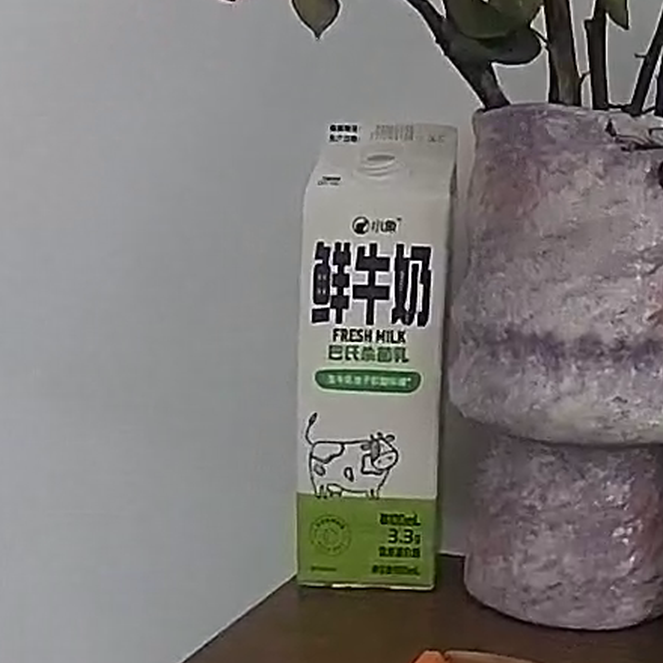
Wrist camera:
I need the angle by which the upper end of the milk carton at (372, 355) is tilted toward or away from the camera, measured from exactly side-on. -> toward by 7 degrees
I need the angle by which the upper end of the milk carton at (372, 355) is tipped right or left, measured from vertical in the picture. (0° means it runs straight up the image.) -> right by 2 degrees
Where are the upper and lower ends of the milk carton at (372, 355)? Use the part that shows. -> (386, 123) and (367, 588)
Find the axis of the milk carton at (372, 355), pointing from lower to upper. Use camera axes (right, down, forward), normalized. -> x=0.03, y=-0.99, z=-0.10
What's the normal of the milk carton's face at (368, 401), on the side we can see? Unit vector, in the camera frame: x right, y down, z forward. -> x=-0.17, y=0.10, z=-0.98
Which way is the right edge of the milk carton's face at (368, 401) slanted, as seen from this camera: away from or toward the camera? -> toward
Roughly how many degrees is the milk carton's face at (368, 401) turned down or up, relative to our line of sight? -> down by 9 degrees
